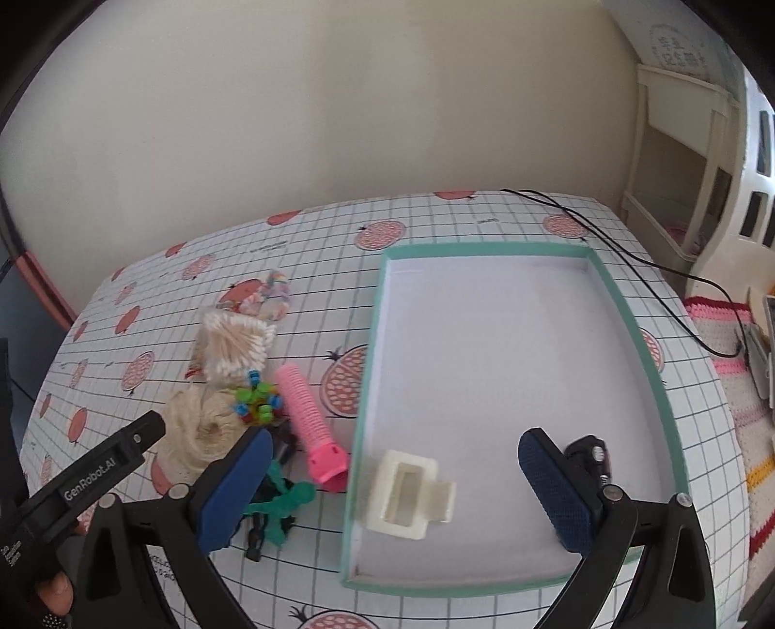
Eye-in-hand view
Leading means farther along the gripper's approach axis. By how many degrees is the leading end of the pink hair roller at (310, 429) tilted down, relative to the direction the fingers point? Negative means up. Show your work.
Ends: upper (284, 364); lower (340, 491)
Axis, lower to upper (right, down, forward): (-0.48, -0.53, 0.69)
Fingers: (0.01, -0.17, 0.99)
Result: -28
